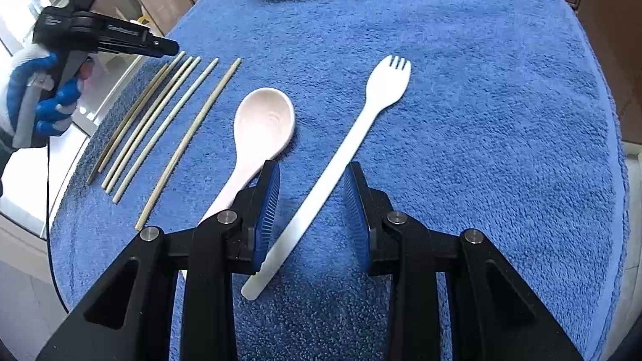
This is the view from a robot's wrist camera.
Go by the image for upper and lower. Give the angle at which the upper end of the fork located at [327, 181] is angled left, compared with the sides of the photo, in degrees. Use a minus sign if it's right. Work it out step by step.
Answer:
Ends: upper [400, 56]; lower [245, 298]
Result: -33
